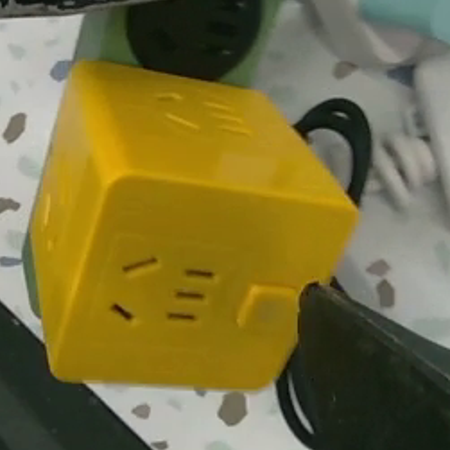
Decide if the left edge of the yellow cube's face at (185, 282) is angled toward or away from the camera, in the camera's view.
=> Toward.
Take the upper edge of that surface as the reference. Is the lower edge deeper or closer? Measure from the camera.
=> Deeper.
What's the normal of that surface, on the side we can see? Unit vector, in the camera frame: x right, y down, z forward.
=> (0.29, 0.59, -0.76)
